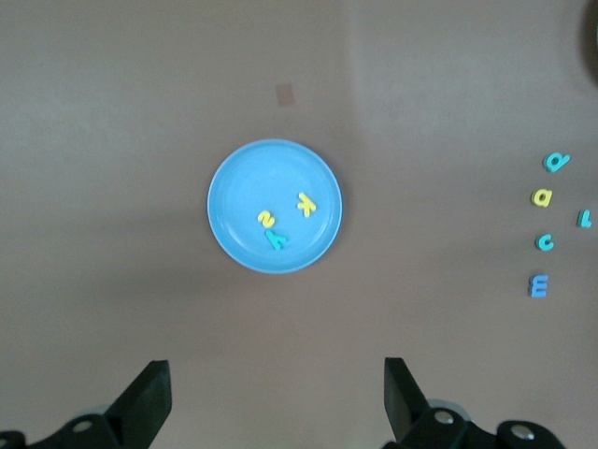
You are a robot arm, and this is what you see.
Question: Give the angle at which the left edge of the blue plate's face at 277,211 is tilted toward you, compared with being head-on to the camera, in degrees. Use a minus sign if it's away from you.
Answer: -3

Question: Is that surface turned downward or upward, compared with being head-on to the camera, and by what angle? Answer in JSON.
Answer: {"direction": "down", "degrees": 9}

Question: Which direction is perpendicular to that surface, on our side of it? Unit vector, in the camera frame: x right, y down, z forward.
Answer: [0.00, 0.20, -0.98]

